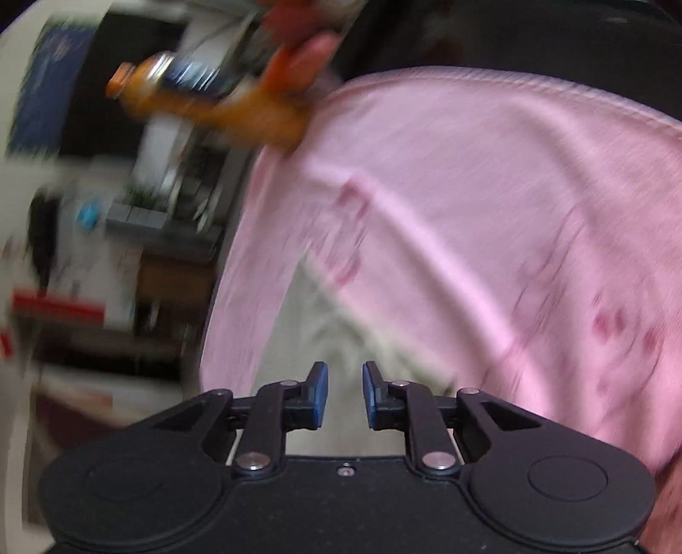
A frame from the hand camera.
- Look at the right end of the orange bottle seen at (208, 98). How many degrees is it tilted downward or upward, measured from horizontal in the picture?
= downward by 16 deg
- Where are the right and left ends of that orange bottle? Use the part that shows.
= (304, 132) and (110, 76)
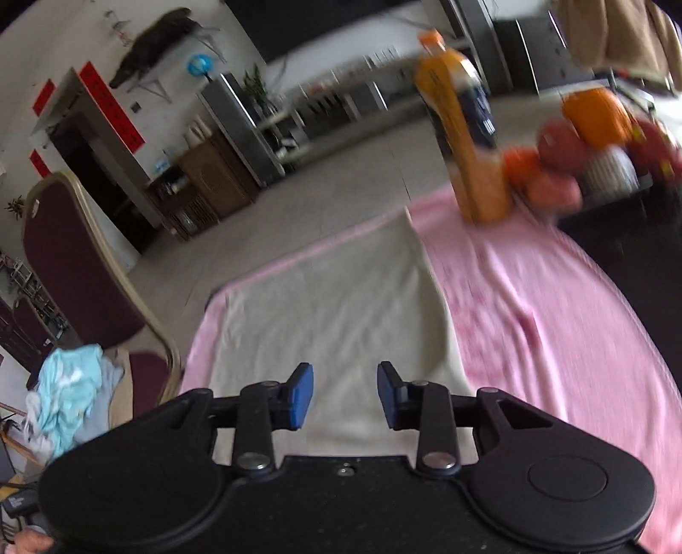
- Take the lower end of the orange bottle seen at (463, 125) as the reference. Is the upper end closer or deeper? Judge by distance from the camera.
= closer
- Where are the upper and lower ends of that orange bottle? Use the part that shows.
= (431, 31) and (486, 223)
